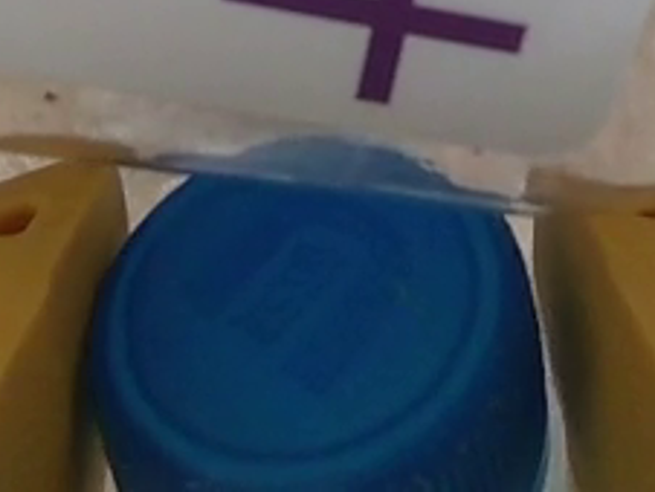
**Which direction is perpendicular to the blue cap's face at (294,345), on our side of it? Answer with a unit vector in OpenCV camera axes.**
[-0.11, -0.39, -0.91]

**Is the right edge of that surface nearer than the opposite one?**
Yes.

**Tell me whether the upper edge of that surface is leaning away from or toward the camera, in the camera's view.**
Away from the camera.

